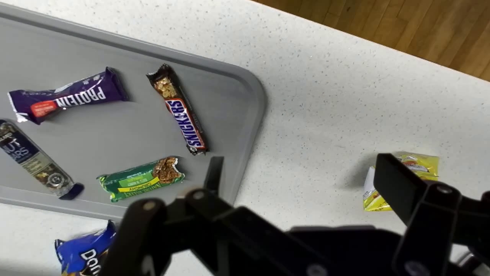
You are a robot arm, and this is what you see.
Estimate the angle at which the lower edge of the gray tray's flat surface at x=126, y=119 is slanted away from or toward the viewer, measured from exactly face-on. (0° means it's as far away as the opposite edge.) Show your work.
Normal (right, down, forward): [0.05, 0.46, -0.89]
Result: 25° away from the viewer

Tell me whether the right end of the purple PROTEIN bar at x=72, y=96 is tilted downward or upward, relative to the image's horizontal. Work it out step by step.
Ends: right x=122, y=82; left x=13, y=112
Result: Upward

